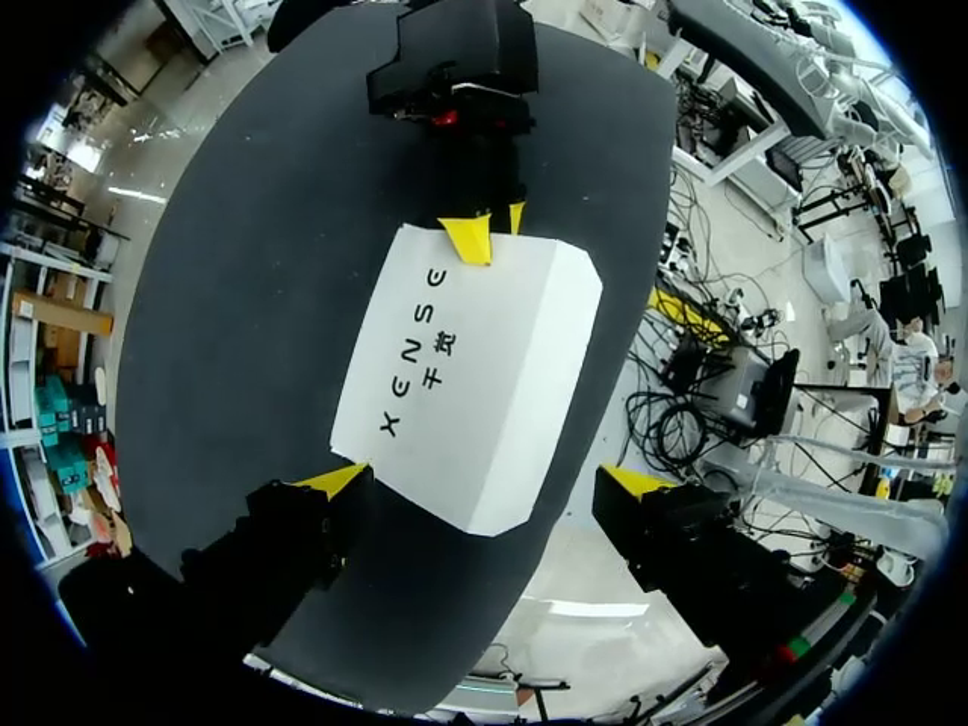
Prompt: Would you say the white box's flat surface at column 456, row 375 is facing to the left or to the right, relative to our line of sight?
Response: left

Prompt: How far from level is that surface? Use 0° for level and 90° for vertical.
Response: 30 degrees

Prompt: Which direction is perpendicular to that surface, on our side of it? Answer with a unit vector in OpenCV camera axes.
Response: (-0.43, -0.17, -0.89)

